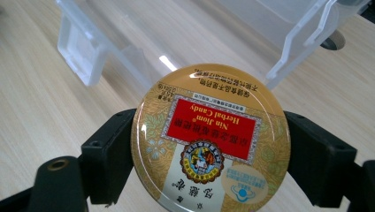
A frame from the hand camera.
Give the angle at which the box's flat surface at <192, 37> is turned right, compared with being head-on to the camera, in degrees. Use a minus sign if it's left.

4

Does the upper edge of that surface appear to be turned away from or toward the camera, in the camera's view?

away from the camera

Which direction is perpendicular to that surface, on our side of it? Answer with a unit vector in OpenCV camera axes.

x=0.03, y=-0.40, z=-0.92

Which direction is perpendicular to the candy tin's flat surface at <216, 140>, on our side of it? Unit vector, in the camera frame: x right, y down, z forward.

x=0.00, y=-0.20, z=-0.98

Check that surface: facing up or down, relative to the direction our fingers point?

up

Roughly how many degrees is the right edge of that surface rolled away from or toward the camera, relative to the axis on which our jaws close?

0 deg

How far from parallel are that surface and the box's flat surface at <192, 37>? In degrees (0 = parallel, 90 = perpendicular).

12 deg

